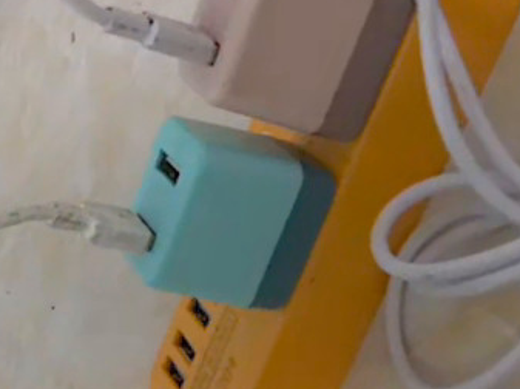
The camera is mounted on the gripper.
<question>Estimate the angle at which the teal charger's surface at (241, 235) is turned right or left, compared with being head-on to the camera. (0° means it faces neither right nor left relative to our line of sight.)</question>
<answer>30 deg right</answer>
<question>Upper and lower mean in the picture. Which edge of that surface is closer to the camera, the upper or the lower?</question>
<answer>the upper edge</answer>
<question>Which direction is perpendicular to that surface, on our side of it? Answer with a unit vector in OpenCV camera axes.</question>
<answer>[0.46, 0.42, -0.78]</answer>
